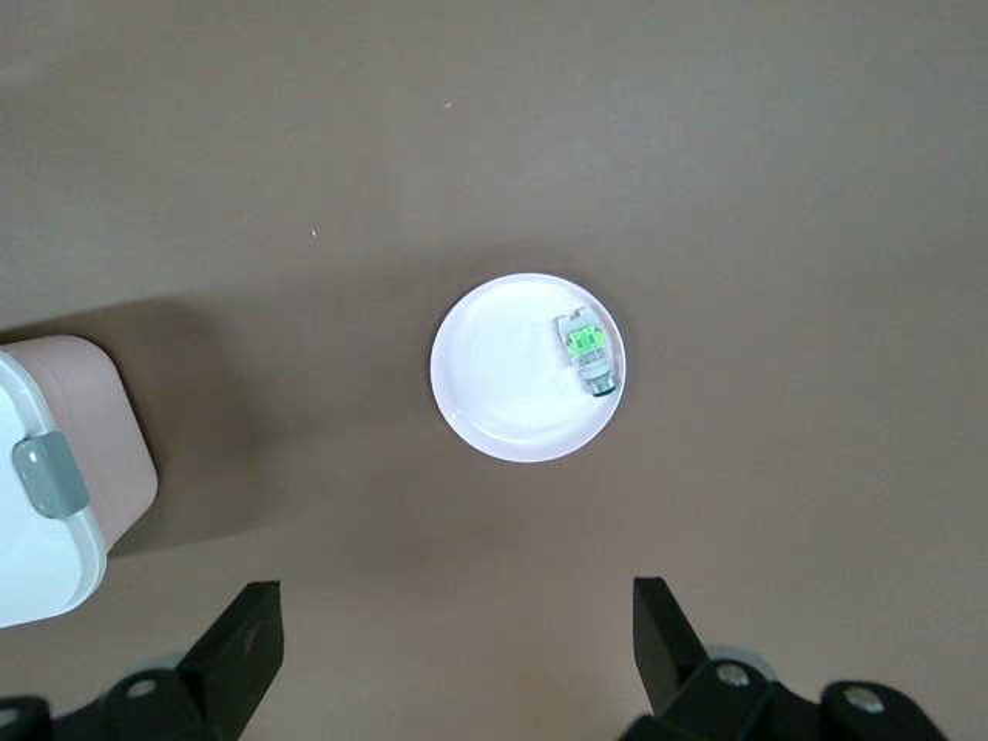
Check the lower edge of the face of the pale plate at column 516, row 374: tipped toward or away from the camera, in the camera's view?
Away
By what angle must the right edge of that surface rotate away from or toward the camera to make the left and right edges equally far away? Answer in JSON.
{"turn": "toward", "degrees": 2}
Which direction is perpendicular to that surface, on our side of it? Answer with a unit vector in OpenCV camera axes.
x=0.00, y=0.24, z=-0.97
